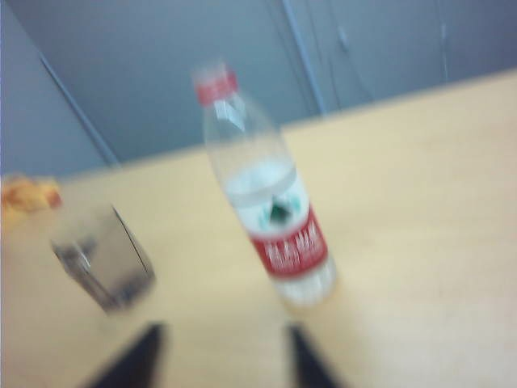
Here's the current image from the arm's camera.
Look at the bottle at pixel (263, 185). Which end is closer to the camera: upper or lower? The upper end.
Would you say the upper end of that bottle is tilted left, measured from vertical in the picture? Yes.
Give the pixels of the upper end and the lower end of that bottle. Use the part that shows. (208, 66) and (317, 302)
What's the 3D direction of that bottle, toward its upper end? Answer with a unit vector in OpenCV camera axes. (-0.40, -0.84, -0.36)
